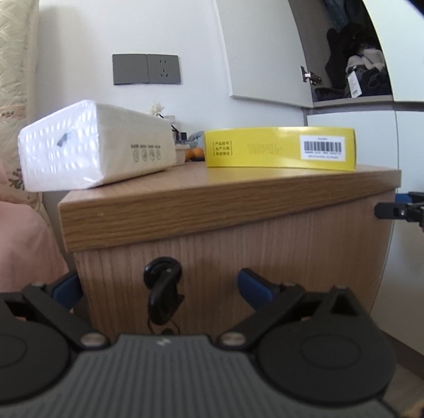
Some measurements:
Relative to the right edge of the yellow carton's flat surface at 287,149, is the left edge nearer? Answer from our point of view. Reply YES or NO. NO
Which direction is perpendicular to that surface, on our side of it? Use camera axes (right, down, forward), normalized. [-0.47, 0.24, -0.85]
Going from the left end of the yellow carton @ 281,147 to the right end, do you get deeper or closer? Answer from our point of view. closer
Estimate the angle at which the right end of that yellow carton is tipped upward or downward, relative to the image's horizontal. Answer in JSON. {"direction": "down", "degrees": 1}
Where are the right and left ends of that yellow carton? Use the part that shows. 355,151 and 204,148
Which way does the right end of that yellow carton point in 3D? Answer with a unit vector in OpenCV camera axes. [0.88, 0.09, -0.46]
